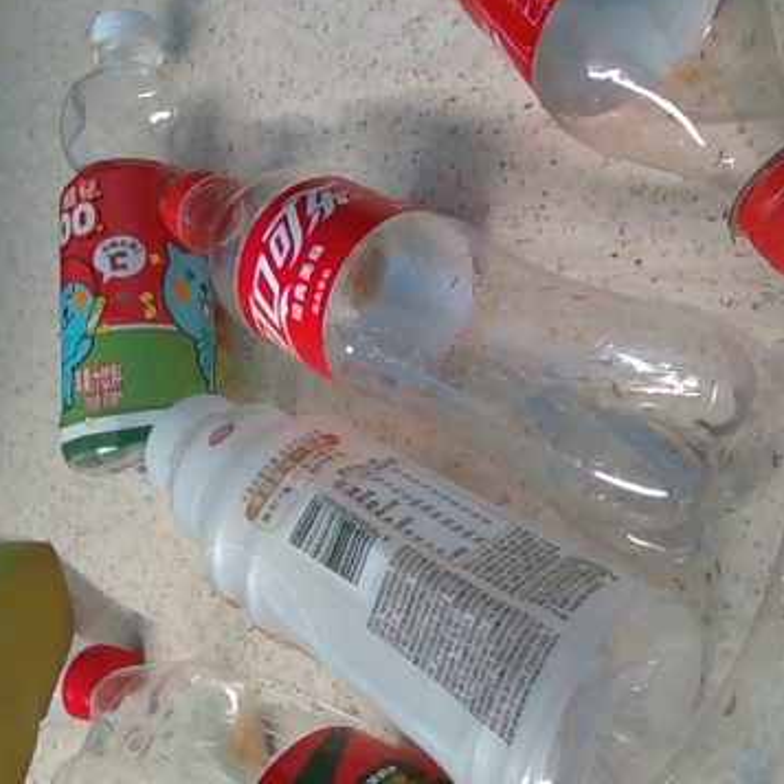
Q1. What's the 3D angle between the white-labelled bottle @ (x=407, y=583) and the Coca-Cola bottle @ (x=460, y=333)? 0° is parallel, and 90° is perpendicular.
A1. 7 degrees

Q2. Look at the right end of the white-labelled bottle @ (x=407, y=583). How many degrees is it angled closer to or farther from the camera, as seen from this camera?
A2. Closer by 38 degrees

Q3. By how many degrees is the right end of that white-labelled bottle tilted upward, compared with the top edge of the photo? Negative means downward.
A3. -33

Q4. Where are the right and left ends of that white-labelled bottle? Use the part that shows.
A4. (x=677, y=756) and (x=159, y=421)

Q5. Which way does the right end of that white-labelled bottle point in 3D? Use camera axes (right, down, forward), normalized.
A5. (0.69, 0.32, -0.65)

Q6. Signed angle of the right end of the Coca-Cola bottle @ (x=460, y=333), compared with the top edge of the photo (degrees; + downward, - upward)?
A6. 27

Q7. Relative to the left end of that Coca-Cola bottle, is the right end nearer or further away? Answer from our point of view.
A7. Nearer

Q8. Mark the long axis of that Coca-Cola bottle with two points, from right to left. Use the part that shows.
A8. (x=753, y=480) and (x=170, y=187)

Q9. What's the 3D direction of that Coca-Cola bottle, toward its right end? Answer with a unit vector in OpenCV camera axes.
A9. (0.70, 0.41, -0.58)

